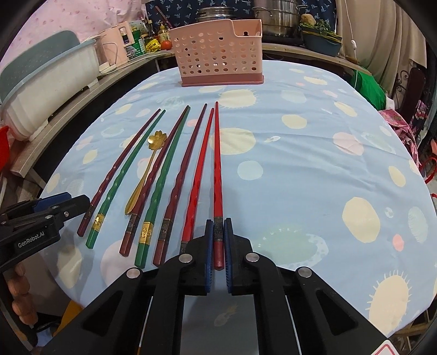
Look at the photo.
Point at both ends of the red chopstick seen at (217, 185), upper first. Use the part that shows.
(216, 101) and (219, 270)
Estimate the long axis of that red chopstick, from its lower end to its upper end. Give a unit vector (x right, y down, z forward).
x=-0.01, y=-0.75, z=0.66
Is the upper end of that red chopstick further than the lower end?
Yes
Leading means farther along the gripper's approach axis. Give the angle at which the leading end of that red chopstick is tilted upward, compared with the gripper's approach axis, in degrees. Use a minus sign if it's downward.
36
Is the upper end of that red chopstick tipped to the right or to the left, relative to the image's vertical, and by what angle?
Left by 1 degree
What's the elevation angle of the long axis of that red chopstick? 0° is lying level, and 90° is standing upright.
2 degrees
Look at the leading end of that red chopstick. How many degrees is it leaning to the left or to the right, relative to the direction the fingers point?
Left by 1 degree
